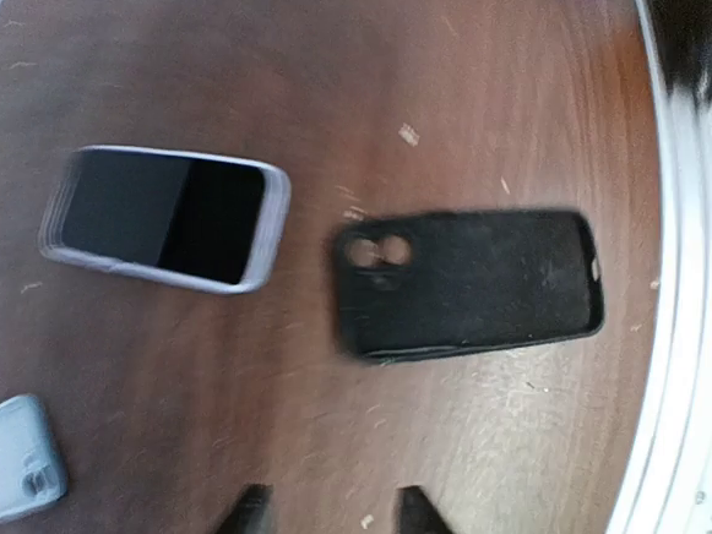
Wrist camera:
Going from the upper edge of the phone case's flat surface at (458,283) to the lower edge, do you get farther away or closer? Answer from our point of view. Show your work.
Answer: Normal (right, down, forward): [-0.02, -0.20, -0.98]
Result: Closer
